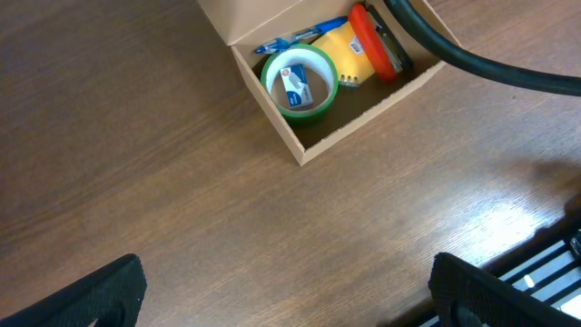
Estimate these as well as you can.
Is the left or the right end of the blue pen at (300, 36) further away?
Right.
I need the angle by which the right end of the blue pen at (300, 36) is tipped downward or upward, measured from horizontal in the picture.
Up by 22°.
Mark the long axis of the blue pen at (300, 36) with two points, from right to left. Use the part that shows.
(347, 18) and (256, 54)
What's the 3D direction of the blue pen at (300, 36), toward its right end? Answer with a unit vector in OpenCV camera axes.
[0.78, -0.48, 0.40]
